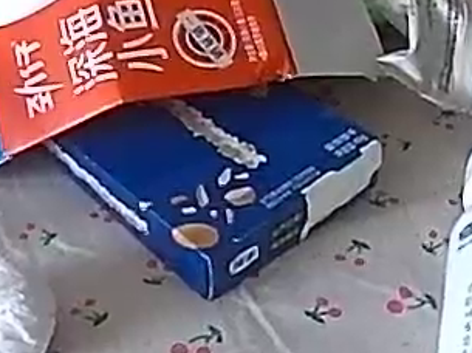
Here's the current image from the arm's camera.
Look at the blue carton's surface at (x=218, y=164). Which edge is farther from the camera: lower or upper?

upper

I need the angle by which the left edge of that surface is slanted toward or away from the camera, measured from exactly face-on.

0 degrees

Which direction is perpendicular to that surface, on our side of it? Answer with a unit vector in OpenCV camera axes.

(0.01, -0.73, -0.68)

